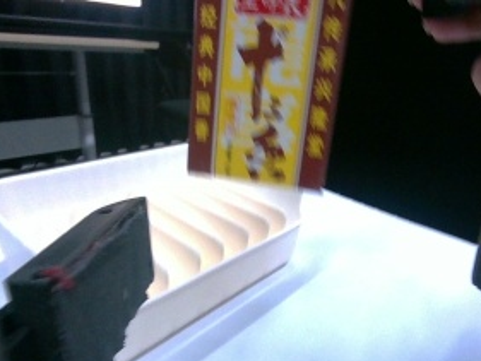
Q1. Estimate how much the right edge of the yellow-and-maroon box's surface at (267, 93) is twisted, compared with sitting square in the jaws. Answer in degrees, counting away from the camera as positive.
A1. -12

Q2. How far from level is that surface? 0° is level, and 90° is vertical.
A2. 85°

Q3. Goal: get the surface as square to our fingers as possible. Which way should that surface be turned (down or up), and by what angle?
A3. 0°

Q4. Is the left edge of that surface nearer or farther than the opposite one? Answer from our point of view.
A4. farther

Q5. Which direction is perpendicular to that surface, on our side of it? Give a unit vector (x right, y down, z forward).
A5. (-0.30, 0.24, -0.92)

